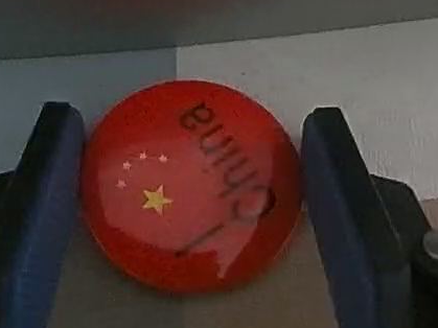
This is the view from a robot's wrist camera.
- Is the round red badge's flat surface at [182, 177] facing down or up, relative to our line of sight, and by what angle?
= 17 degrees up
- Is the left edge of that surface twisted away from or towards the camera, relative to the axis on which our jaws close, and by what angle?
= 3 degrees away from the camera
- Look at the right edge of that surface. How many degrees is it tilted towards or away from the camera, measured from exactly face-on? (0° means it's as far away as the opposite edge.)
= 3 degrees towards the camera
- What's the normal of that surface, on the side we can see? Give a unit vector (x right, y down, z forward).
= x=0.00, y=-0.30, z=-0.95
